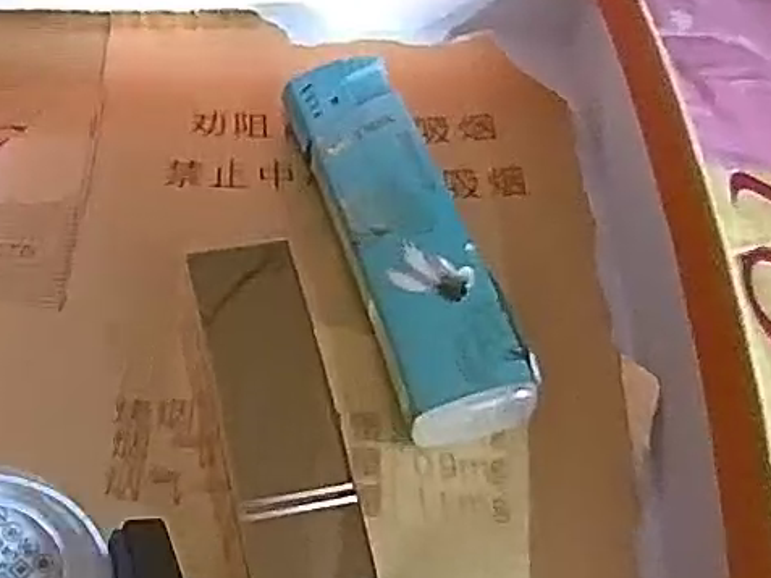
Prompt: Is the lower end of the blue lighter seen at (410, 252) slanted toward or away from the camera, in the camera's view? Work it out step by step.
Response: Ends: lower (488, 445); upper (321, 62)
Axis, upper to lower (right, down, forward): x=0.32, y=0.78, z=-0.54
Result: toward the camera

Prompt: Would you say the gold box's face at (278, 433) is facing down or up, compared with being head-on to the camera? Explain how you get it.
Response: Normal (right, down, forward): x=0.16, y=-0.54, z=-0.83
Result: up

